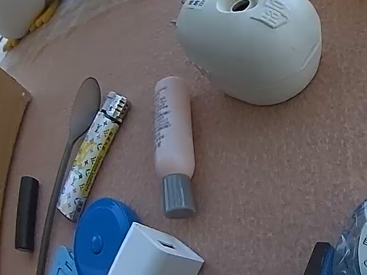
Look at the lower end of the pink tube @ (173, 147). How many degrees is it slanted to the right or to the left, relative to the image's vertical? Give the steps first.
Ends: lower (180, 218); upper (171, 76)
Result: 3 degrees right
